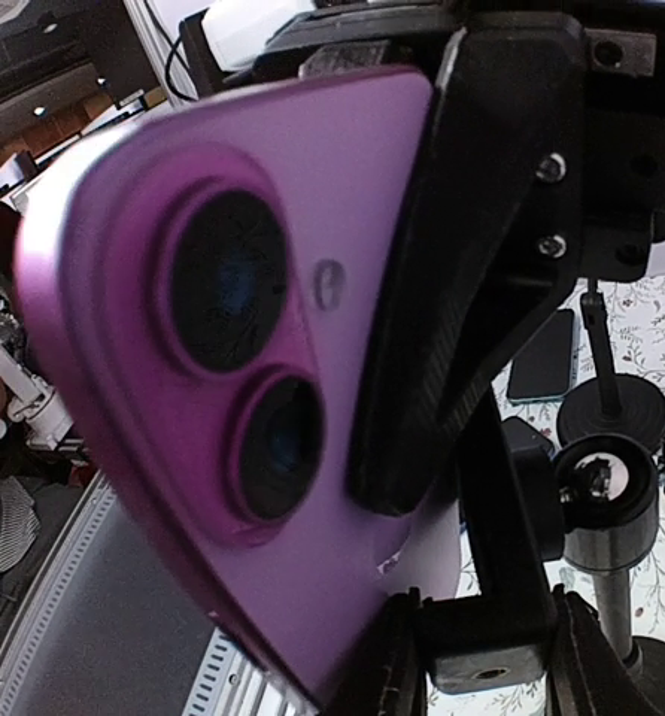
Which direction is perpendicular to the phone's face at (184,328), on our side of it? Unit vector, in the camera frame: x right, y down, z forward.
[0.86, 0.14, -0.49]
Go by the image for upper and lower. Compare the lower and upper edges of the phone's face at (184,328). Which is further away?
lower
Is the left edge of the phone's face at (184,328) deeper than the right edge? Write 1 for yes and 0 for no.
0
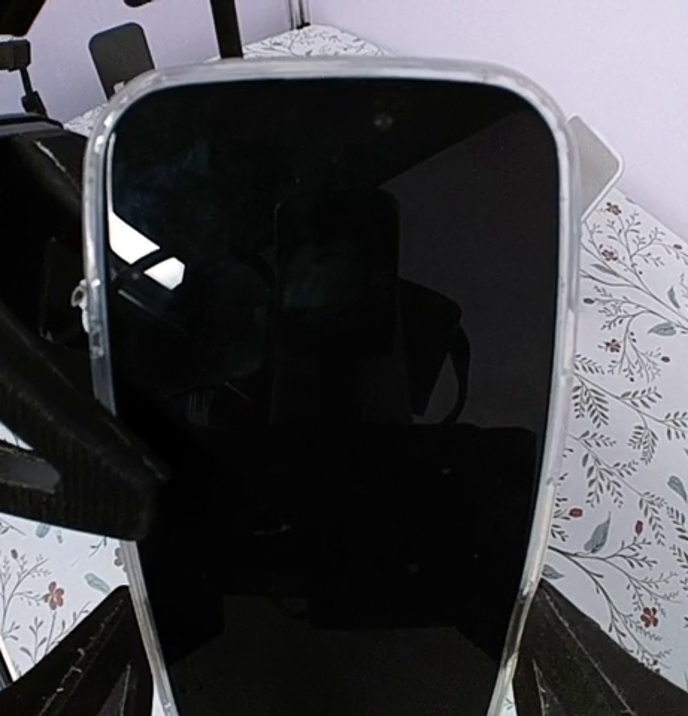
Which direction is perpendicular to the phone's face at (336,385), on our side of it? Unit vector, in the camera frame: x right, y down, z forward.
[0.04, 0.19, -0.98]
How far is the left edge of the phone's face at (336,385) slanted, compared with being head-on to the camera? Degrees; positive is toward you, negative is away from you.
1
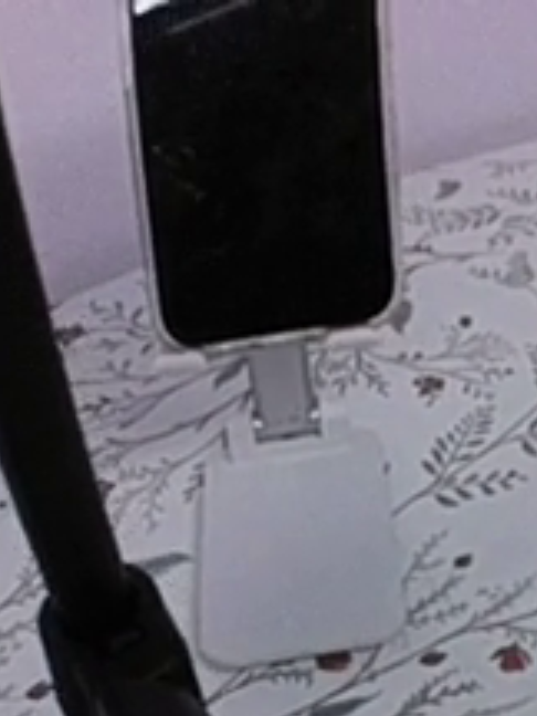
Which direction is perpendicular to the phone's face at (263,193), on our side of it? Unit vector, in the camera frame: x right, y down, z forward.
[-0.04, 0.16, -0.99]
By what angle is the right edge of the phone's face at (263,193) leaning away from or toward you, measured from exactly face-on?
toward by 3°
